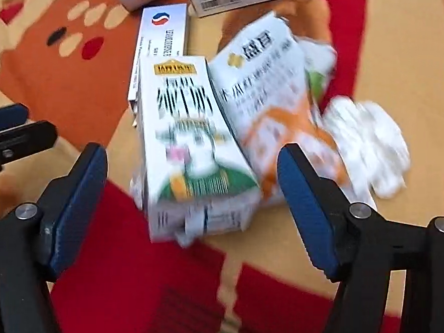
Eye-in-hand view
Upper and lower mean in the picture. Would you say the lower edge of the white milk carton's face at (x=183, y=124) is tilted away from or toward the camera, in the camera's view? Toward the camera
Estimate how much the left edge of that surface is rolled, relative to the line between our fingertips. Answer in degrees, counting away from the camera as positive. -2
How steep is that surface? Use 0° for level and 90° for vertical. 28°
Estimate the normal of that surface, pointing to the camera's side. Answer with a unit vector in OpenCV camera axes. [0.11, -0.64, -0.76]
